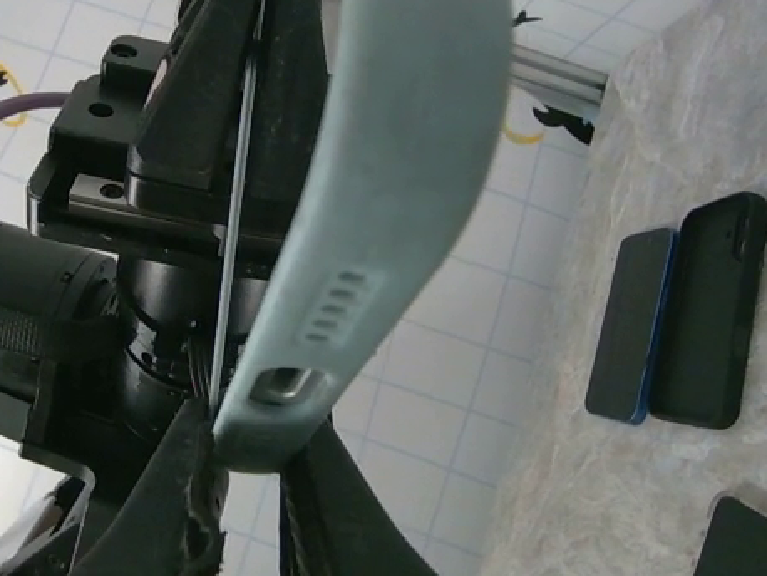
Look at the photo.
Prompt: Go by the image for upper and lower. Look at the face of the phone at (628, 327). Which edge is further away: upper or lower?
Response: The upper edge.

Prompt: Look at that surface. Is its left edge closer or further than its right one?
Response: Further.

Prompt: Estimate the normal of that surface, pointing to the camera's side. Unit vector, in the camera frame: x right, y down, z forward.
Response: x=-0.94, y=-0.30, z=-0.17

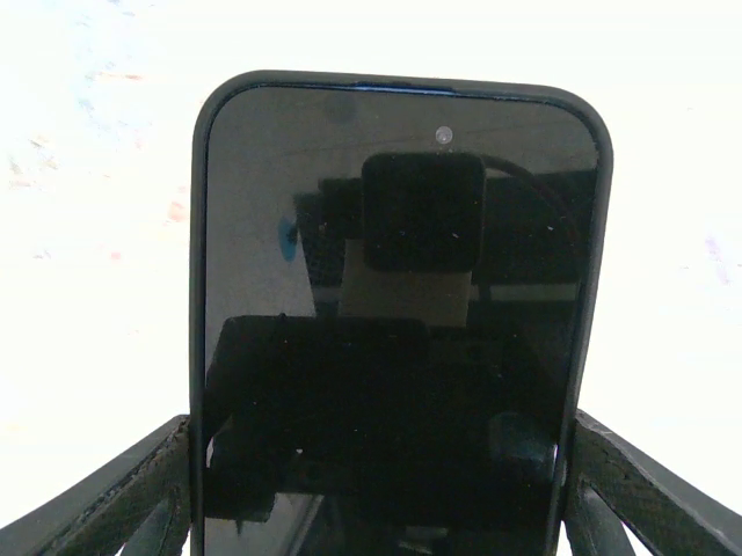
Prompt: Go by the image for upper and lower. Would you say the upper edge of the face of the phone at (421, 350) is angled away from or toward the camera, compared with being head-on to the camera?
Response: Toward.

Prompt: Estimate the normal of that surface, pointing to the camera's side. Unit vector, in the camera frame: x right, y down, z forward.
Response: x=-0.07, y=0.09, z=-0.99

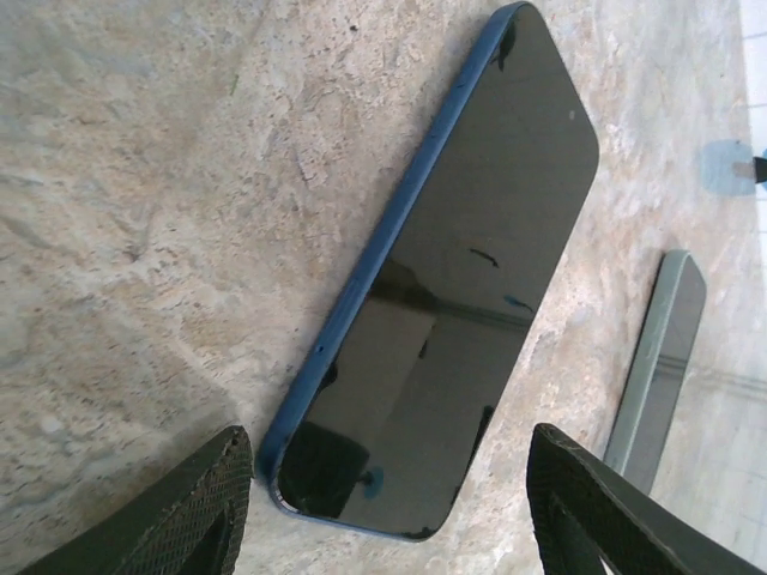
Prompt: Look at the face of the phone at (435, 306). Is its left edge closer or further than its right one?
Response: Closer.

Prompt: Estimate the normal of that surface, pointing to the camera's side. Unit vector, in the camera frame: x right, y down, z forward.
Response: x=0.67, y=0.15, z=-0.73

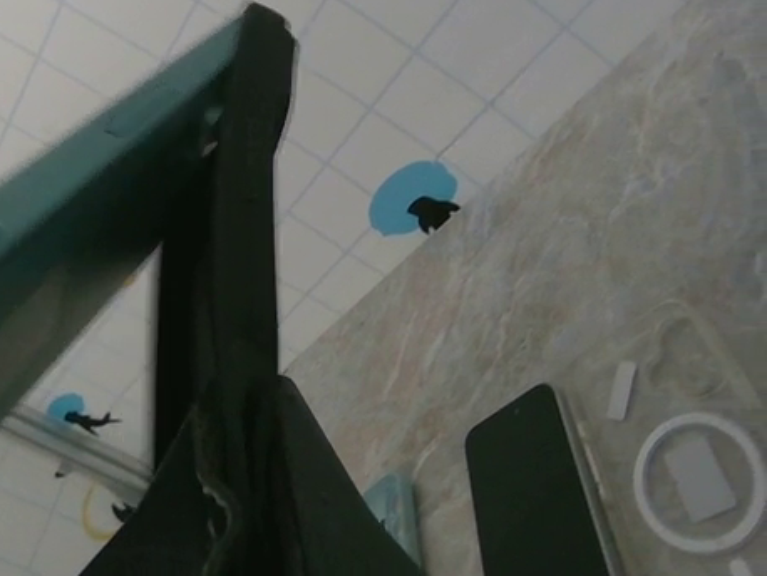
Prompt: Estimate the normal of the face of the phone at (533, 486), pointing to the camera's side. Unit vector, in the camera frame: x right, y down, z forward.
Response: x=-0.79, y=-0.43, z=-0.44

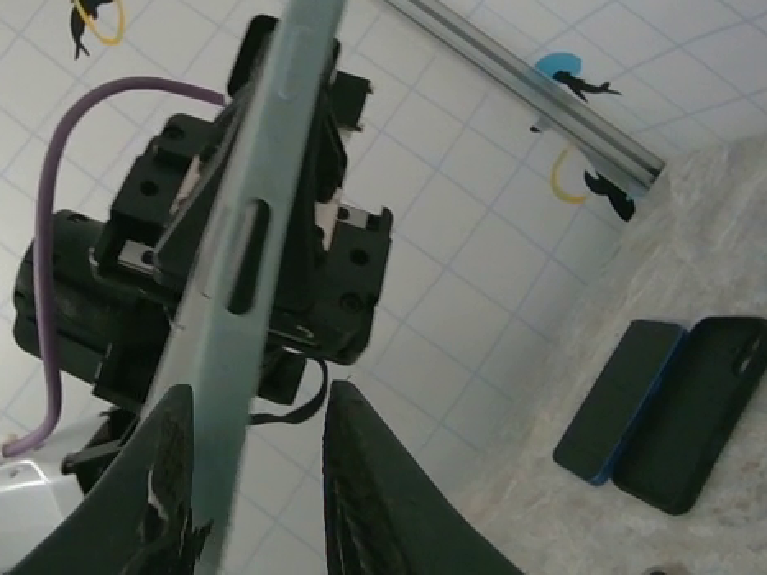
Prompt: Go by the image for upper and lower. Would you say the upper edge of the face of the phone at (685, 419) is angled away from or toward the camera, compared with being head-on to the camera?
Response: Away.

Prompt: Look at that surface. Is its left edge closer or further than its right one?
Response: Further.

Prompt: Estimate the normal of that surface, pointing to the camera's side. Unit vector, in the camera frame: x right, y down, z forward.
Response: x=-0.79, y=-0.58, z=-0.20

